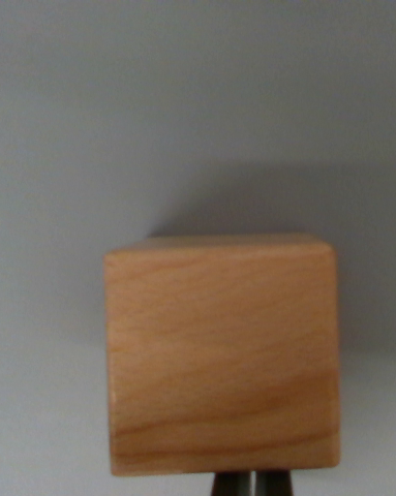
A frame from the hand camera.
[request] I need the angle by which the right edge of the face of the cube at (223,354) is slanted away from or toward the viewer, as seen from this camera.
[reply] Toward the viewer by 3°.
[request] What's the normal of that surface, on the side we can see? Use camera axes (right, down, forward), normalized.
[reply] x=-0.09, y=0.02, z=-1.00
